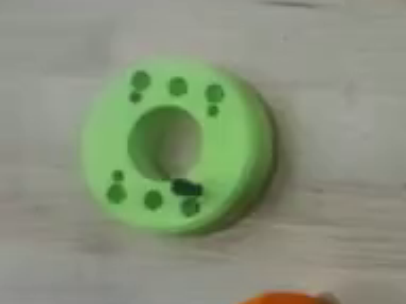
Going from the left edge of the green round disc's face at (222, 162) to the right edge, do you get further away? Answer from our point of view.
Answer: No
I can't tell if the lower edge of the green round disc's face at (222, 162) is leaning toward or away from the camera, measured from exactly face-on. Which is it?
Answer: Toward
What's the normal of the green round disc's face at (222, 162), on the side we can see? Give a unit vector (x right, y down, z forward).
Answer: [-0.55, -0.19, -0.82]
